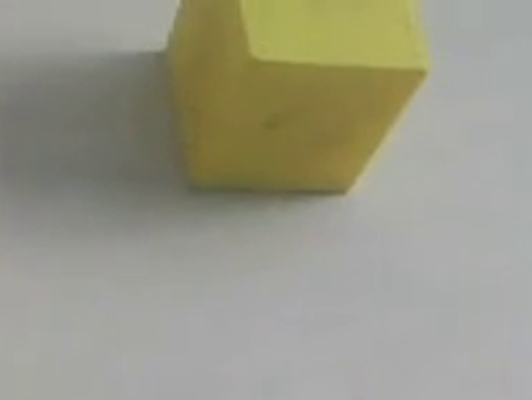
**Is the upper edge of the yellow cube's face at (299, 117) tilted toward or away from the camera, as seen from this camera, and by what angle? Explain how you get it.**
Normal (right, down, forward): x=0.18, y=0.80, z=-0.58
Result: toward by 51°

